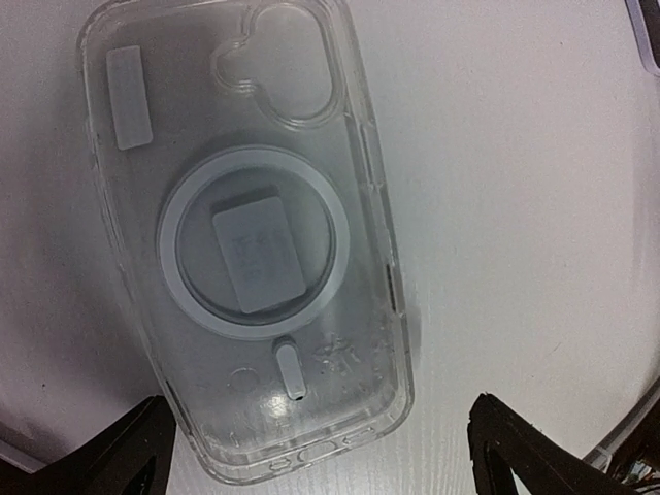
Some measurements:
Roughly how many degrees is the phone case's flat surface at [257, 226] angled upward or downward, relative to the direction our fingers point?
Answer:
18° up.
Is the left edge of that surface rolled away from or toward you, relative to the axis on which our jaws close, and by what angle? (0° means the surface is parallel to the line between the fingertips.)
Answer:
19° toward.
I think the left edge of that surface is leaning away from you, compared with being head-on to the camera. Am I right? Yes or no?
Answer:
No.
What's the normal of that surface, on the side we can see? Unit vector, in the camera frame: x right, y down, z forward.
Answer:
(0.34, 0.14, -0.93)
